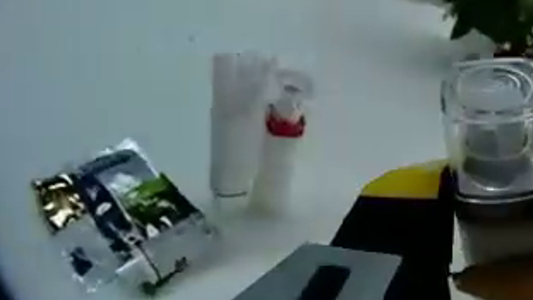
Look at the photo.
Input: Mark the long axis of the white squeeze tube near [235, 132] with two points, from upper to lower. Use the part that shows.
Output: [248, 51] and [231, 213]
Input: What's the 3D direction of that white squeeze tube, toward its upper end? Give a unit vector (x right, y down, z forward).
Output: [0.16, -0.75, -0.64]
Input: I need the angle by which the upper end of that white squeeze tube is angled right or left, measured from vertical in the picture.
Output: 6° right
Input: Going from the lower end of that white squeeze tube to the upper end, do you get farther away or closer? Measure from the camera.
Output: Closer
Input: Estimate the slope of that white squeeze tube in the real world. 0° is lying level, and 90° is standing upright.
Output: 86°
